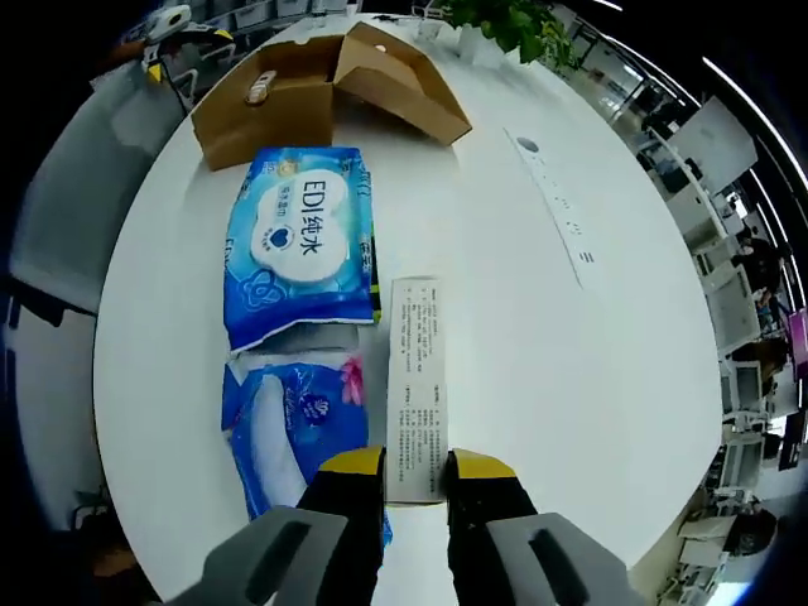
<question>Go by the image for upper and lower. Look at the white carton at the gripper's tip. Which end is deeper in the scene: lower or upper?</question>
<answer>the upper end</answer>
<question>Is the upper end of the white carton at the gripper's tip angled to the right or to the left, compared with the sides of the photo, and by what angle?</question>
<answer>0 degrees</answer>
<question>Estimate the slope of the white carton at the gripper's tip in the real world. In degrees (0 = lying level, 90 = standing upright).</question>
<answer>18 degrees</answer>
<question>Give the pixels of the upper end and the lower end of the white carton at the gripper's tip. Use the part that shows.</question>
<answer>(415, 278) and (415, 502)</answer>
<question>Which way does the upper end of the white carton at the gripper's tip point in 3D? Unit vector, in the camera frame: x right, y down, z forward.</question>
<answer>x=0.03, y=-0.77, z=0.64</answer>
